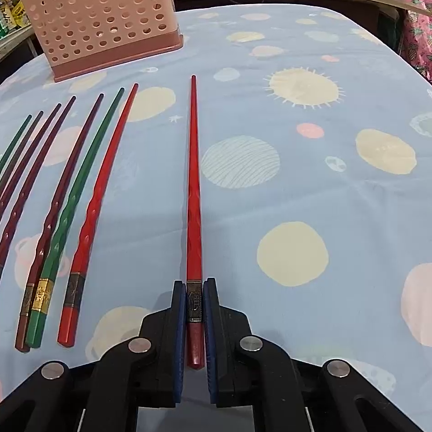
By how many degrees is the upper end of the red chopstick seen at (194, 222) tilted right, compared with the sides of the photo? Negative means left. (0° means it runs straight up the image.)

0

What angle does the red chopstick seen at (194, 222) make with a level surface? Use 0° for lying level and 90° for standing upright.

2 degrees

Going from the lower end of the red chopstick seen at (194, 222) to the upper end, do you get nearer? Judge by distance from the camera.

no

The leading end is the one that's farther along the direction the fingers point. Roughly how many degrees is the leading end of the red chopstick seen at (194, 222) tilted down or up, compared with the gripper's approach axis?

38 degrees up

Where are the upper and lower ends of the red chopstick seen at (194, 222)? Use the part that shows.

(193, 75) and (195, 369)

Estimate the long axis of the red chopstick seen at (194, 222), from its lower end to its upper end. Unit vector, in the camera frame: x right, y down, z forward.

[-0.05, -0.79, 0.61]

